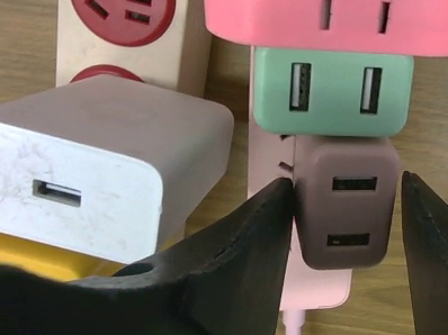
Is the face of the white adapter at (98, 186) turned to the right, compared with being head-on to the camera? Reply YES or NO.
NO

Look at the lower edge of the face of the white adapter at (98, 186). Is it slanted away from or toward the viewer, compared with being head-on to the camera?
Away from the viewer

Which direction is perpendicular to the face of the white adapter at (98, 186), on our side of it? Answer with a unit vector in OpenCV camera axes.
x=-0.32, y=0.37, z=-0.87

